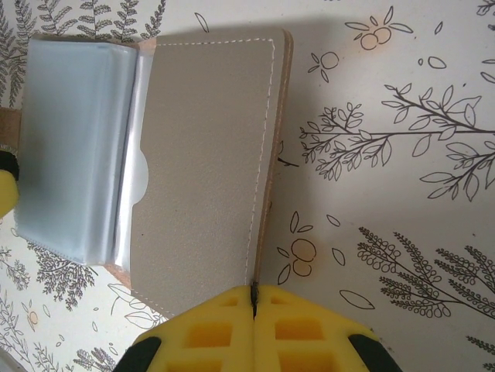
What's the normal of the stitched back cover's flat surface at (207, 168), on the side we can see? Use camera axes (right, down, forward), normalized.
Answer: (-0.51, 0.05, -0.86)
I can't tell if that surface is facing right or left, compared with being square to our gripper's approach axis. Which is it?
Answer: Left.
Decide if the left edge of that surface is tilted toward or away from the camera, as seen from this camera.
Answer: Away.
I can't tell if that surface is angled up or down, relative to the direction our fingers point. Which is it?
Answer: Up.
